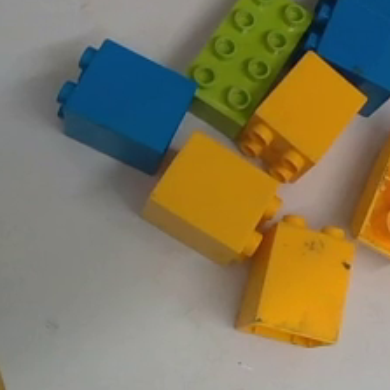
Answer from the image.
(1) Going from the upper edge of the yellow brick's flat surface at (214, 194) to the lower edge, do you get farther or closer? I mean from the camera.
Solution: Closer.
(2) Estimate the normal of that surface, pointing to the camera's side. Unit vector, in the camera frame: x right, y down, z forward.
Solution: [0.14, -0.23, -0.96]
